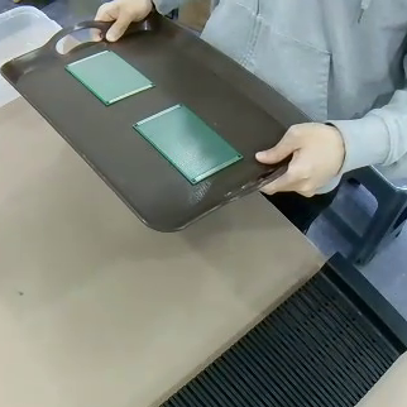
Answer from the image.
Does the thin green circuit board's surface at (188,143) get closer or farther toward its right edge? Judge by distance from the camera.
farther

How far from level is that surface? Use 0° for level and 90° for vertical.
4 deg

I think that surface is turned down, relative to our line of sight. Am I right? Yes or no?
no

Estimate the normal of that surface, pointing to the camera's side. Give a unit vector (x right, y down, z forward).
x=0.14, y=-0.61, z=-0.78

